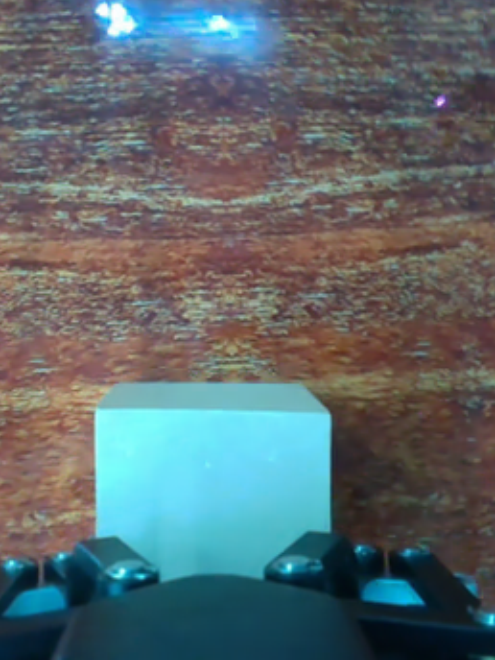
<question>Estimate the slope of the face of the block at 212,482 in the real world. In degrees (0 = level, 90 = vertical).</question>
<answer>5 degrees.</answer>
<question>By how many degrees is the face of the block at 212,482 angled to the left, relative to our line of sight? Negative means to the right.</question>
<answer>2</answer>
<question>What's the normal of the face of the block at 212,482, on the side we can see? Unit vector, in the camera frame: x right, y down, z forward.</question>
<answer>(0.00, 0.03, -1.00)</answer>
